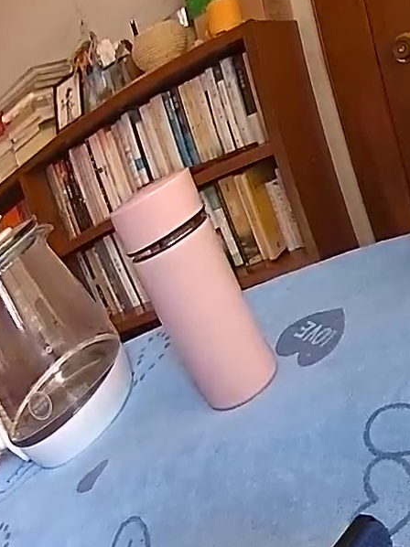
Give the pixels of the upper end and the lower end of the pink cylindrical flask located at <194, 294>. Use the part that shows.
<148, 184> and <250, 400>
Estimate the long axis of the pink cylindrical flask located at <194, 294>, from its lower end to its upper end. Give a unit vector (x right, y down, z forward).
x=-0.44, y=-0.86, z=-0.26
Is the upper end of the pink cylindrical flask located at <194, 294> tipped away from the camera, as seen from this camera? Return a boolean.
false
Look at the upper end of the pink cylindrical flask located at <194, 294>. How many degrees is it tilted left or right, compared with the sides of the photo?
25° left
